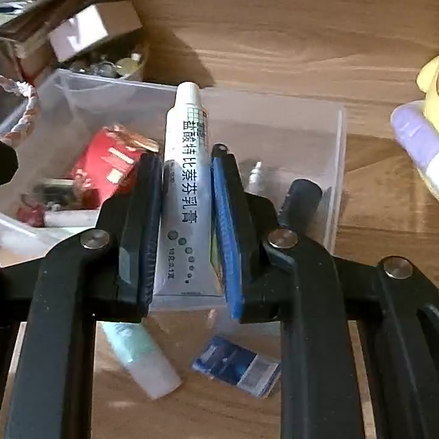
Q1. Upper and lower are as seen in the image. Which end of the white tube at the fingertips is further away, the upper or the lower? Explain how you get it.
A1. Ends: upper (186,82); lower (185,307)
Axis, lower to upper (right, down, forward): x=-0.05, y=-0.92, z=0.39
Result: Upper

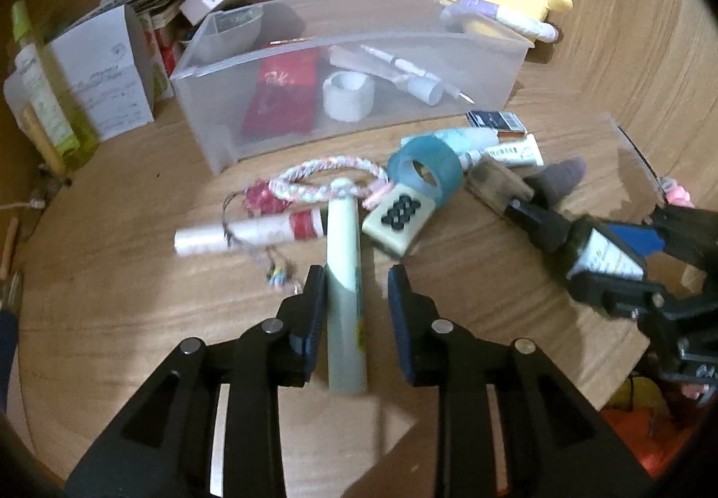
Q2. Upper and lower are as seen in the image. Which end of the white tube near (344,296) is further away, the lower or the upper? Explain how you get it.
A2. Ends: upper (341,197); lower (348,394)
Axis, lower to upper (right, down, forward): x=-0.05, y=-0.92, z=0.38
Result: Upper

